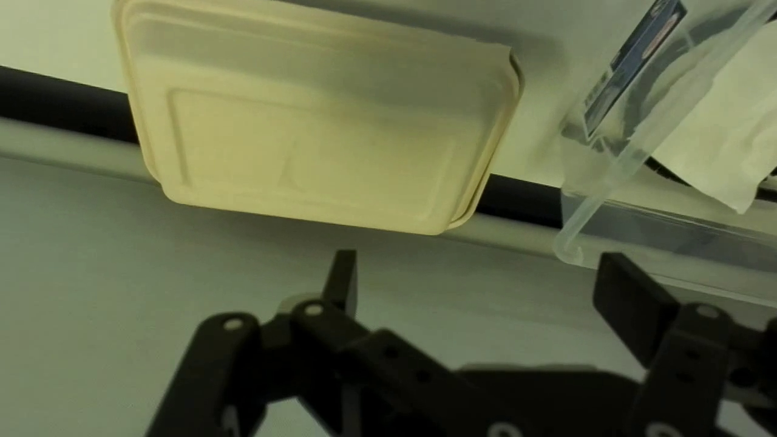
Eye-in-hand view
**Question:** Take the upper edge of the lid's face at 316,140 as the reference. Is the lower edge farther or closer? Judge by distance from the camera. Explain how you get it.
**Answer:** Normal (right, down, forward): x=0.01, y=0.72, z=-0.69
Result: farther

